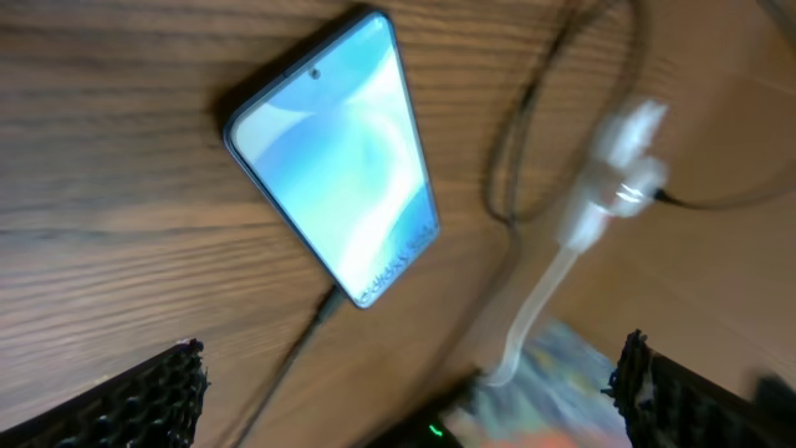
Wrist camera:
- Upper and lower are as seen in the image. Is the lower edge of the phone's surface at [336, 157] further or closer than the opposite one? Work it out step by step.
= Normal (right, down, forward): x=0.67, y=0.53, z=-0.52
Result: further
